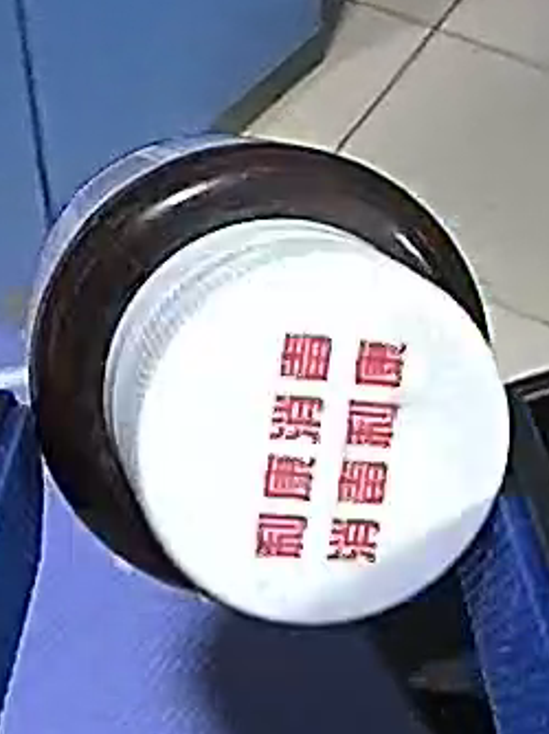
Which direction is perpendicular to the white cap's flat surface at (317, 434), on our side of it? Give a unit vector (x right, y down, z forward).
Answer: [0.16, 0.13, -0.98]
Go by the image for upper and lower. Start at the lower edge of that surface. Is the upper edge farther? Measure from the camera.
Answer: No.
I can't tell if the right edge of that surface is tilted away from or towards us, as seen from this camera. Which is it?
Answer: Away from us.
